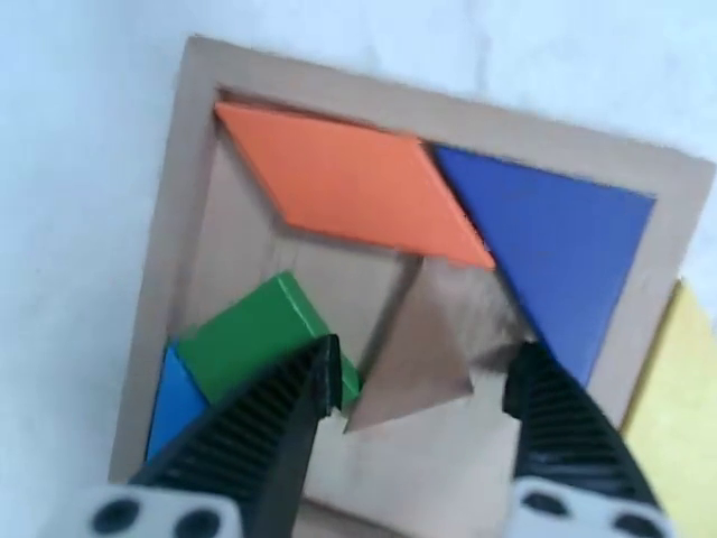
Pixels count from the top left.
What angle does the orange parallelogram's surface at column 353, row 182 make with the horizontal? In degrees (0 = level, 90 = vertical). 5°
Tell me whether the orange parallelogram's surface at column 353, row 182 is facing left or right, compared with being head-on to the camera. left
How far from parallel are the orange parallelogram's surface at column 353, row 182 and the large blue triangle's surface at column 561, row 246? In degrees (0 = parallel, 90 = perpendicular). 5°
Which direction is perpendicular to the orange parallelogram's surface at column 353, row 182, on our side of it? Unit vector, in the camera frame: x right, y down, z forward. [-0.21, 0.28, -0.94]
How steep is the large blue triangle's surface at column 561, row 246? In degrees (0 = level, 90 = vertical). 2°
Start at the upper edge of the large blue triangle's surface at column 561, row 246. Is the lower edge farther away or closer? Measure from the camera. farther away
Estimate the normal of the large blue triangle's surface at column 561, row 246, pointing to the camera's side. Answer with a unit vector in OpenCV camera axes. [-0.17, 0.21, -0.96]
